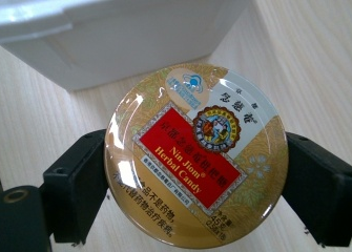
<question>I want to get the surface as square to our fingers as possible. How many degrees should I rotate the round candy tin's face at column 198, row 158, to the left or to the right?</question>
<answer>0 degrees</answer>
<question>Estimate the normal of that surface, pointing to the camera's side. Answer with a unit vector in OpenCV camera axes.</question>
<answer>[0.05, -0.08, -1.00]</answer>
